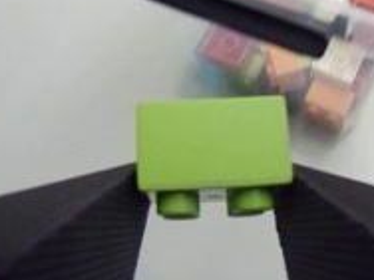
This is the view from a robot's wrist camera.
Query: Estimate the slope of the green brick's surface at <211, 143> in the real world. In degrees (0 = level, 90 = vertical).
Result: 12 degrees
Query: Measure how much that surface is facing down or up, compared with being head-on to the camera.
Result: up by 13 degrees
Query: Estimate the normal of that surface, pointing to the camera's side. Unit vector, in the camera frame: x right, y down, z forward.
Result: x=-0.06, y=-0.23, z=-0.97
